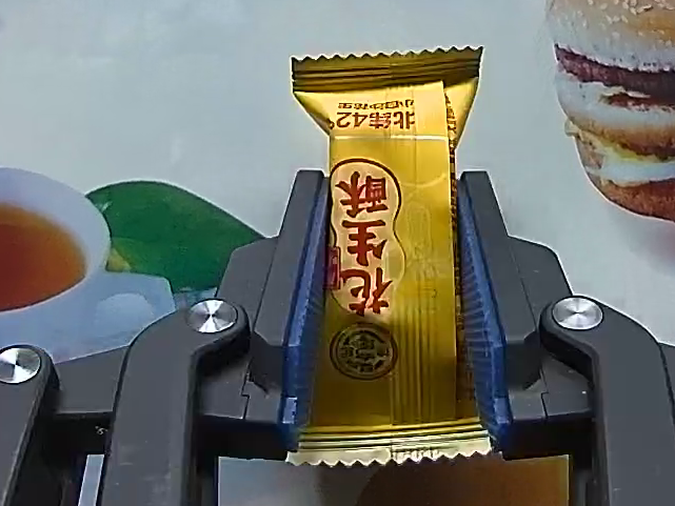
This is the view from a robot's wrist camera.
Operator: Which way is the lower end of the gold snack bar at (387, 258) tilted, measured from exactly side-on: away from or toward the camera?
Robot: Toward the camera
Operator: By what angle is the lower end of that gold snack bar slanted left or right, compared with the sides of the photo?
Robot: 1 deg right
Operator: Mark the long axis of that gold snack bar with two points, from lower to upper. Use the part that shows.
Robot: (390, 465) and (384, 48)
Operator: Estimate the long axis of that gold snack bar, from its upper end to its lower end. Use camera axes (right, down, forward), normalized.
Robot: [-0.01, 0.99, -0.14]
